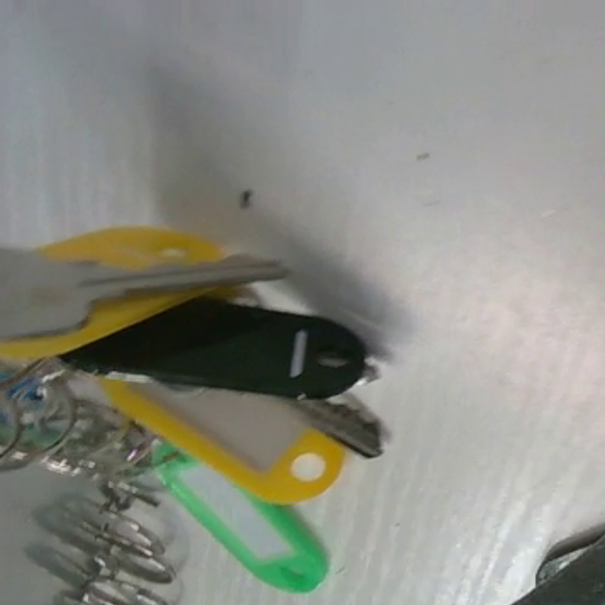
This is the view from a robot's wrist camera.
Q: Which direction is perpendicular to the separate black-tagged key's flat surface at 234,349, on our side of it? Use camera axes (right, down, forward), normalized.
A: [-0.05, -0.35, -0.94]
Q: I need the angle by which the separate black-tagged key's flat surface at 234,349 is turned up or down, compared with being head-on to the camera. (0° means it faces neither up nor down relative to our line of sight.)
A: up by 17°
